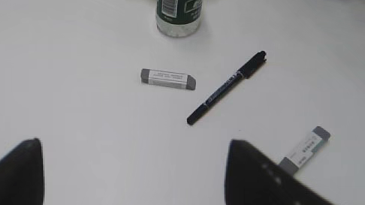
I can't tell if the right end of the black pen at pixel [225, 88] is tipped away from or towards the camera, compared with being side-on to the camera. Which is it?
away
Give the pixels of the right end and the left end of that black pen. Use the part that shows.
[266, 53] and [187, 122]
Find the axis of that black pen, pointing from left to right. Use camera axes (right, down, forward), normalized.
[0.68, -0.58, 0.45]
